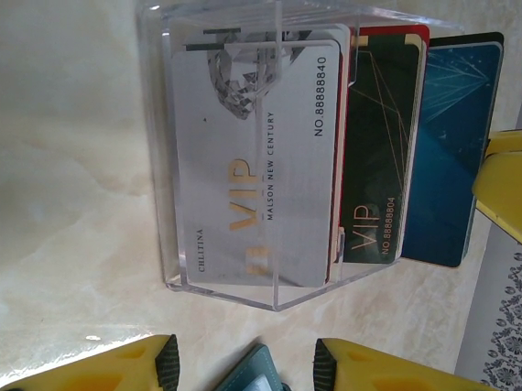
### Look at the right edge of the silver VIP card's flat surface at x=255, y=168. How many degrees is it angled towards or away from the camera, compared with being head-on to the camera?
6 degrees towards.

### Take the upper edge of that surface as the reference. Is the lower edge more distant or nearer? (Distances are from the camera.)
More distant.

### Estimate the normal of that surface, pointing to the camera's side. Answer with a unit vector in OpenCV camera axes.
x=-0.09, y=0.25, z=-0.96

